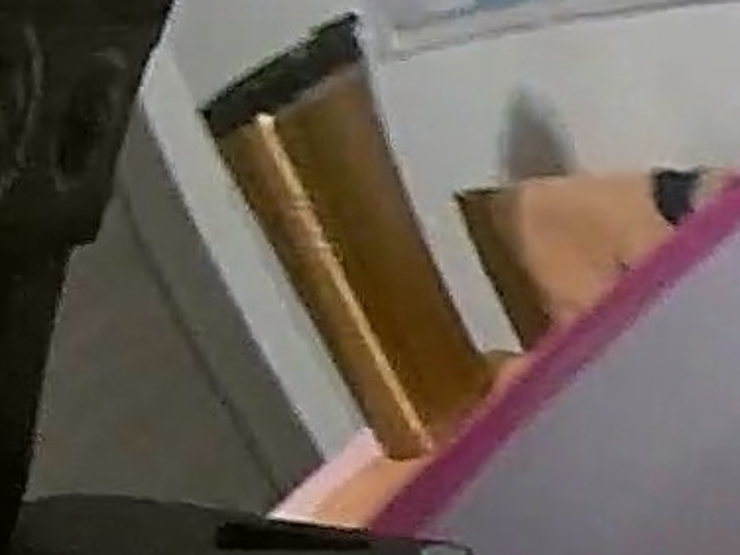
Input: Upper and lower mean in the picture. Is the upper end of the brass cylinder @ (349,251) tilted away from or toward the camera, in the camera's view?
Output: toward
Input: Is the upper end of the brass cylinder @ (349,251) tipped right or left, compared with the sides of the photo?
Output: left
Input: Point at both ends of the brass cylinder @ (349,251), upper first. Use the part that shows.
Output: (274,55) and (440,443)
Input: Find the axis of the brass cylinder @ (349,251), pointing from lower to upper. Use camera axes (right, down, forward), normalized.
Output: [-0.43, -0.84, -0.33]
